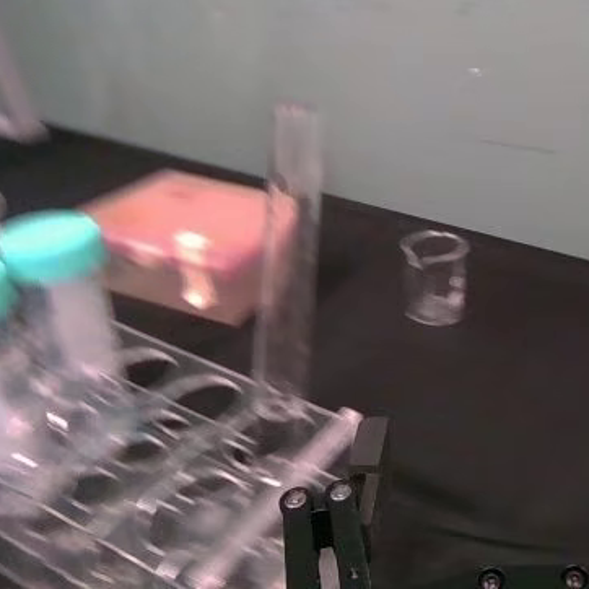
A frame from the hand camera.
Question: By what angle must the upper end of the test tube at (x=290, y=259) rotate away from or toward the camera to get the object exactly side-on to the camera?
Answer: turn it 19° away from the camera

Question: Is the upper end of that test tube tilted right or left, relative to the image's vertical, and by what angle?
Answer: 4° right

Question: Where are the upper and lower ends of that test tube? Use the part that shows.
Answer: (x=301, y=105) and (x=278, y=419)

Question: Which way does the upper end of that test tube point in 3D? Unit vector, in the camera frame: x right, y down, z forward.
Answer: (0.05, -0.93, -0.36)

